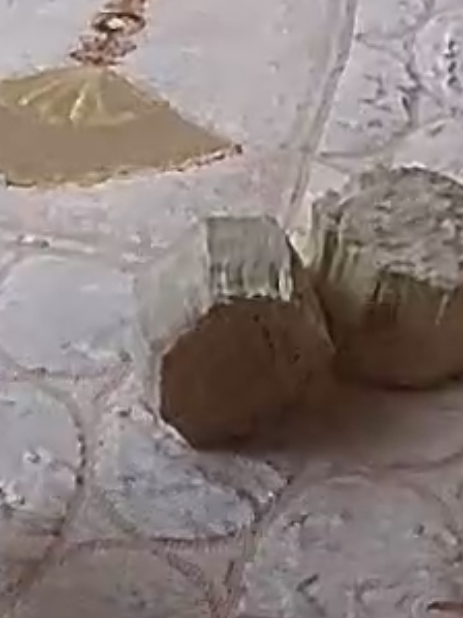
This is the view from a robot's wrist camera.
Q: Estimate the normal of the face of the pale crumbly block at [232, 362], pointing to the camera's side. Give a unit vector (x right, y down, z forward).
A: (0.27, 0.53, -0.80)
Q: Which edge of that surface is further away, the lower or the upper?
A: Lower
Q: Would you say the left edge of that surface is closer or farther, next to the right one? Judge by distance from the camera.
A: Closer
